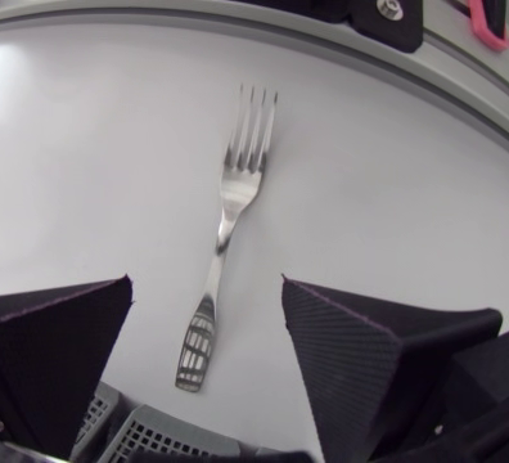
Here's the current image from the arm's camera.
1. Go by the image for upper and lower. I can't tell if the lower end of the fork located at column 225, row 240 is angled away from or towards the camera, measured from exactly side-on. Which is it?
away
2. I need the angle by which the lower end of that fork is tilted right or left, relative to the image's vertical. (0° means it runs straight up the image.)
left by 14 degrees
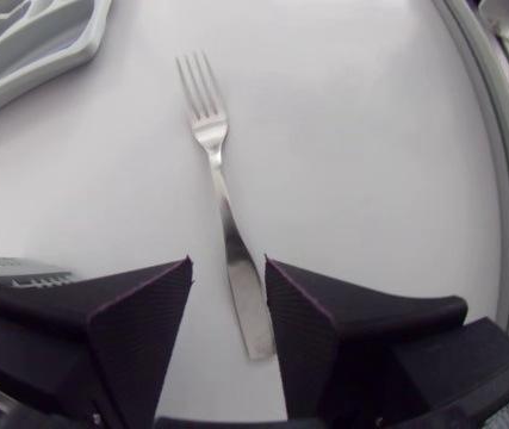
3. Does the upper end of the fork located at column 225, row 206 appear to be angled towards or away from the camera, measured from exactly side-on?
away
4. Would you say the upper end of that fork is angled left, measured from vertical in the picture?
yep
